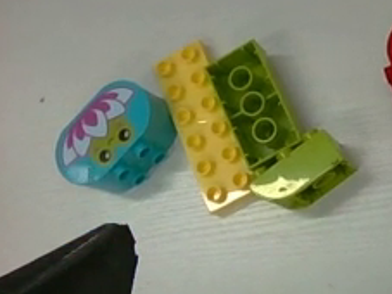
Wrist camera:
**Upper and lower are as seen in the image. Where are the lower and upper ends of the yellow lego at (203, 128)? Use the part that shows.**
(234, 206) and (172, 49)

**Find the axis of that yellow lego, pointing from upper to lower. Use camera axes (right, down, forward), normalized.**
(0.33, 0.87, -0.37)

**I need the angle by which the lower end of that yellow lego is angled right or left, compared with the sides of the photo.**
Right by 22°

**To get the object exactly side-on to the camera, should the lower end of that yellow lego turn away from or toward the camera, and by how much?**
Turn it away from the camera by 23°

